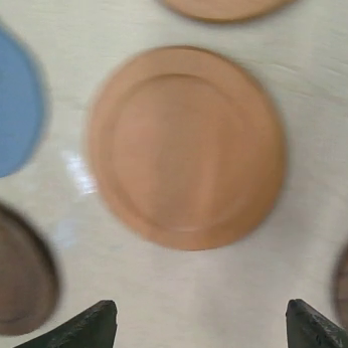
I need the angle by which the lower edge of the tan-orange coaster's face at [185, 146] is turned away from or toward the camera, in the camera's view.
Away by 11°.
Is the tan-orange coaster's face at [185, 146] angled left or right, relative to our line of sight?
Left.
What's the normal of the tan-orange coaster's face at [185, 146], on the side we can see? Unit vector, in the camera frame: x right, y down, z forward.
[-0.30, 0.24, -0.92]
